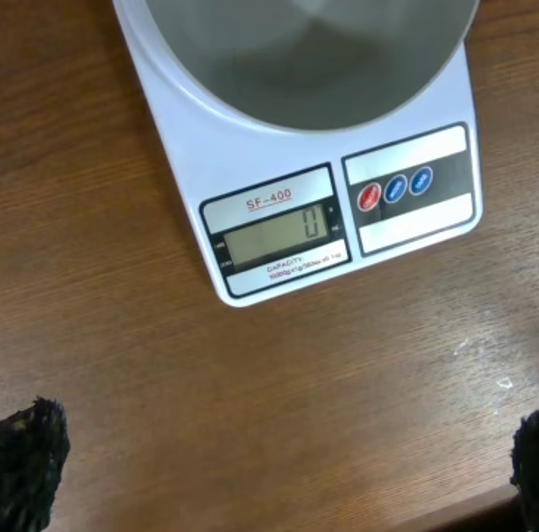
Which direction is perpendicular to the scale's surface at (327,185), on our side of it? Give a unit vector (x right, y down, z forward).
(0.14, 0.36, -0.92)
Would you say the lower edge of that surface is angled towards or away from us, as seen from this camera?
away
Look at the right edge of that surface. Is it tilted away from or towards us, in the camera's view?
away
